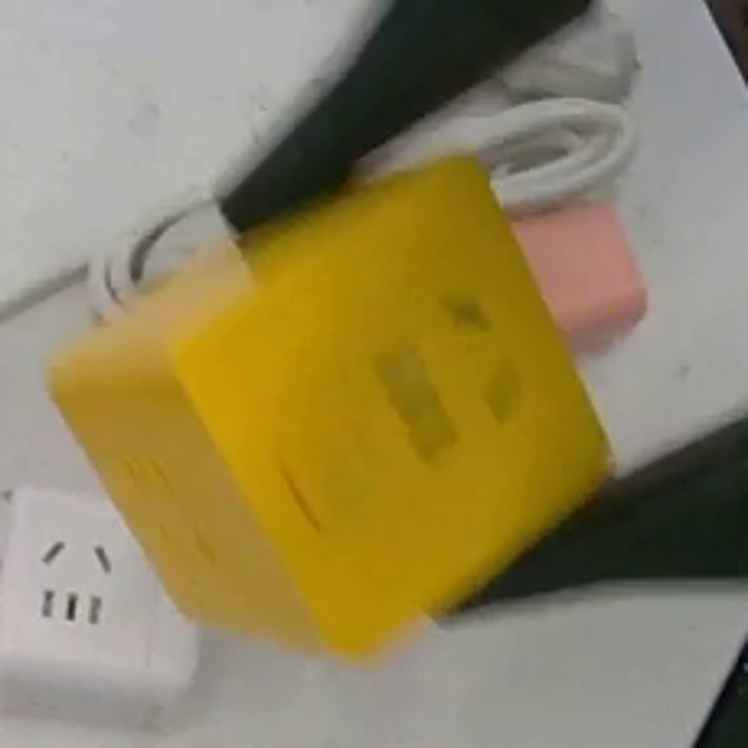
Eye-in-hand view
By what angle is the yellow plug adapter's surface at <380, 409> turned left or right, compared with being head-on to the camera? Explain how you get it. Normal (right, down, forward): x=0.50, y=-0.07, z=-0.87
Result: 30 degrees right
